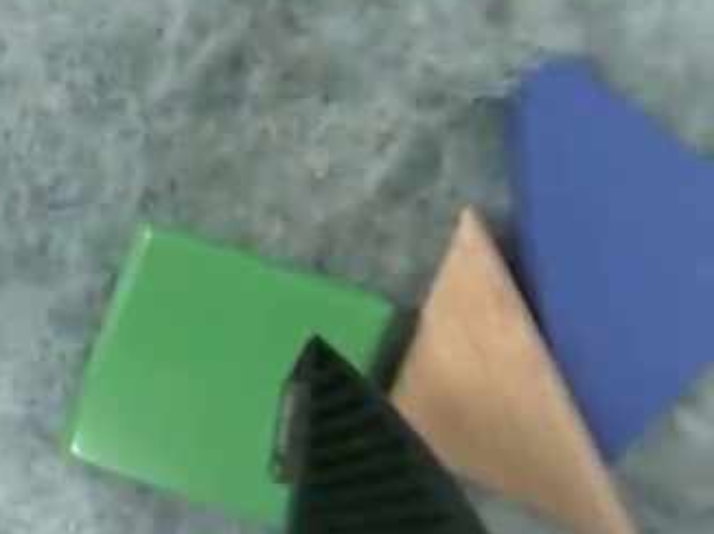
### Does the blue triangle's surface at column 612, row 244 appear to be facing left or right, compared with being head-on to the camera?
right

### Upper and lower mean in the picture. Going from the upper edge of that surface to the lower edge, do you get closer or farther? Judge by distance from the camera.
farther

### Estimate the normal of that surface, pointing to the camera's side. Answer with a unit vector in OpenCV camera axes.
x=0.26, y=0.21, z=-0.94

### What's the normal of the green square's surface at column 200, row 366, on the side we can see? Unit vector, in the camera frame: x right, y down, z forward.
x=0.28, y=0.23, z=-0.93

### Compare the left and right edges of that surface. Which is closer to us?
the left edge

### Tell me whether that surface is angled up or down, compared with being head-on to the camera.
down

